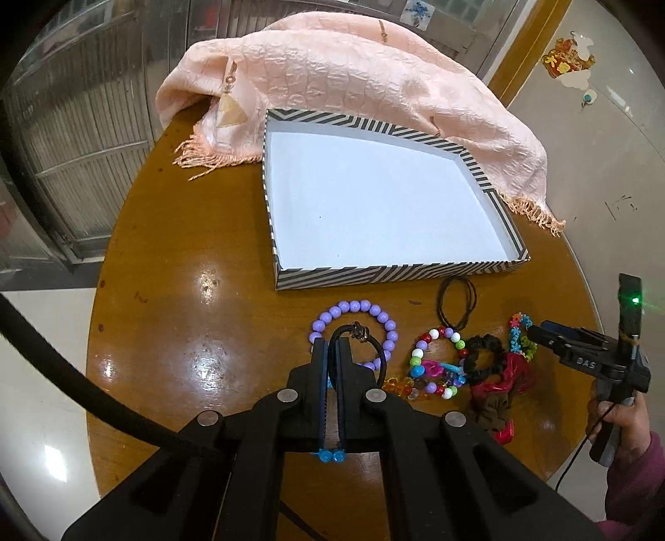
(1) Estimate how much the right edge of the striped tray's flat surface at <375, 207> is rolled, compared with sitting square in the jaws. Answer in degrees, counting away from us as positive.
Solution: 14
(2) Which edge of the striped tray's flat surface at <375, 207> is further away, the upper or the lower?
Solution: upper
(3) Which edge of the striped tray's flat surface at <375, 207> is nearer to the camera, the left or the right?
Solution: left
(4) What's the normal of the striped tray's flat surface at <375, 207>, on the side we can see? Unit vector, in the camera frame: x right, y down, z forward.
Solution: [0.26, -0.45, -0.86]
